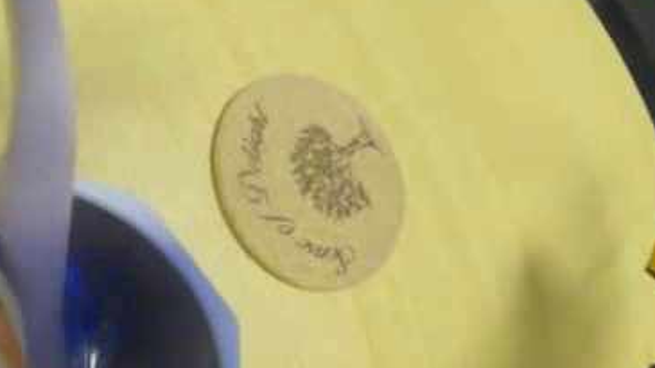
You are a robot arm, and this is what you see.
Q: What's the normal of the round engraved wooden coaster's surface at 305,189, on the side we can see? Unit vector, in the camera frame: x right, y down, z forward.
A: (0.60, -0.23, -0.77)
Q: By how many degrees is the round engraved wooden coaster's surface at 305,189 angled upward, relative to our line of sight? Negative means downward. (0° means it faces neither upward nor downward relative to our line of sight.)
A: 15
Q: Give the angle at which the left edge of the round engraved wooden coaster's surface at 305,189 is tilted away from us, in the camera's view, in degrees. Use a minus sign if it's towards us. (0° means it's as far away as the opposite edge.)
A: -35
